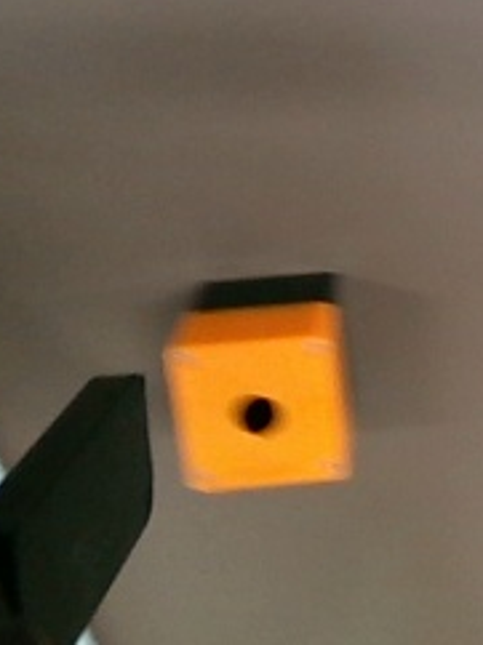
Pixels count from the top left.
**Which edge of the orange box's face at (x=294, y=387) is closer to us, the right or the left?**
Right

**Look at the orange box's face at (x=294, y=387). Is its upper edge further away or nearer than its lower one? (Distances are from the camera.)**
Nearer

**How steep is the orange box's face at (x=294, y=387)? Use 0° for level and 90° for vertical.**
1 degree

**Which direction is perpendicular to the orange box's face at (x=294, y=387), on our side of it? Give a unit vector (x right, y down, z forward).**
x=-0.17, y=0.50, z=-0.85

